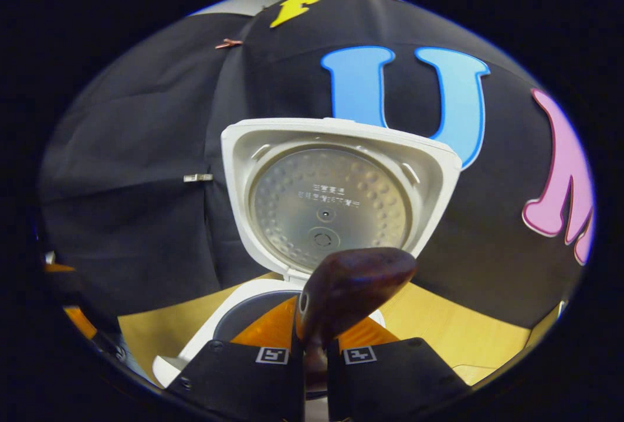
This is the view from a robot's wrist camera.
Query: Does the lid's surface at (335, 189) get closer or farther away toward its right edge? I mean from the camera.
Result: Closer.
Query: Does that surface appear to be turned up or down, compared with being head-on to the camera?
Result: Down.
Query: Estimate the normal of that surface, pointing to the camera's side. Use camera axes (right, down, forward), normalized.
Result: x=-0.26, y=0.50, z=-0.82
